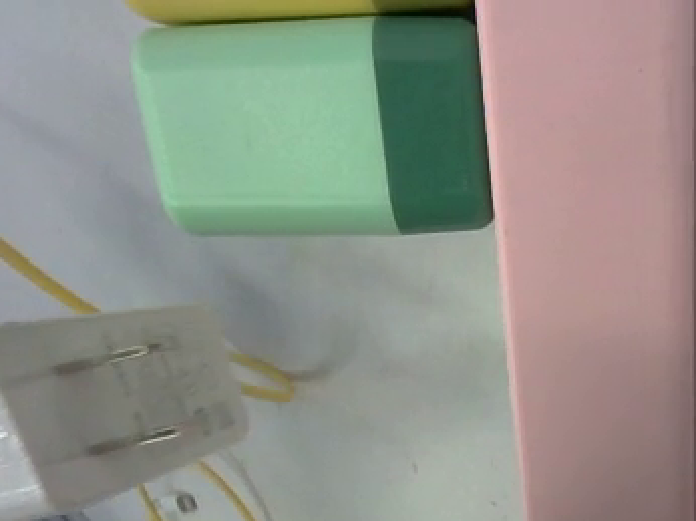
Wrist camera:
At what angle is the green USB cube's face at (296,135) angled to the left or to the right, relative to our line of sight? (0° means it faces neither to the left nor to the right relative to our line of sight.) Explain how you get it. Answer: Normal (right, down, forward): x=-0.46, y=0.12, z=-0.88
Result: left by 30°
